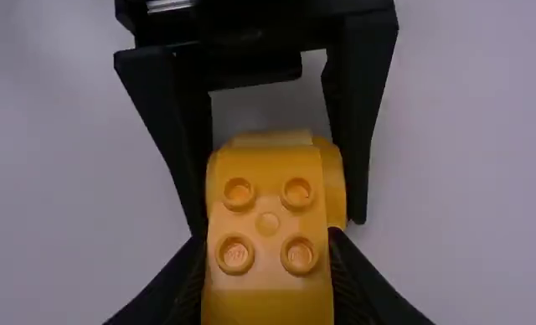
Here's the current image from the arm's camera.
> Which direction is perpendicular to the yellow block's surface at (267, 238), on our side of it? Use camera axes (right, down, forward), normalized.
[-0.03, -0.39, -0.92]
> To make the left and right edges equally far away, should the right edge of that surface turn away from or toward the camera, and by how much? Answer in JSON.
{"turn": "away", "degrees": 2}
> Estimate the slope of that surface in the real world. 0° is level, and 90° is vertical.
7°
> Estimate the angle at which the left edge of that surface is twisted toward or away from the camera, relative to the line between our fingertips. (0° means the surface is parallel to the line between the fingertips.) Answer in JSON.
{"direction": "away", "degrees": 1}
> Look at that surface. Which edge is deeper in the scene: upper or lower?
Upper
